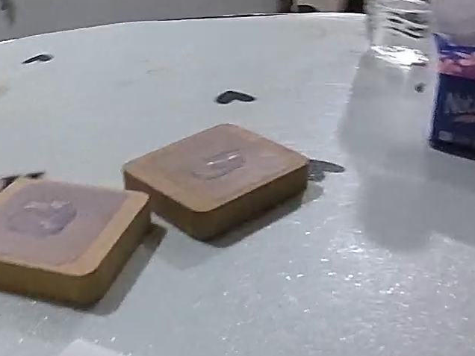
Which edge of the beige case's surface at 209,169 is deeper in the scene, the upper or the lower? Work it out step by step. Normal (right, down, forward): (-0.01, -0.87, -0.50)
Result: upper
